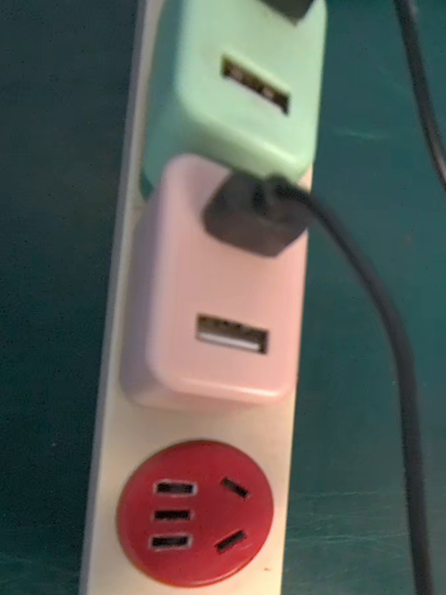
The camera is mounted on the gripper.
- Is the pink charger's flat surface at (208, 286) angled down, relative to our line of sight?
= No.
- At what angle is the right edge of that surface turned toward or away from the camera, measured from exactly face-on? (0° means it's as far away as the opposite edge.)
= 8 degrees away from the camera.
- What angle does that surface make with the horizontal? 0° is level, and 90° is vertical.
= 3 degrees.
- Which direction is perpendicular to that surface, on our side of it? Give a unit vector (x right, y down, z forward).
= (0.15, -0.27, -0.95)
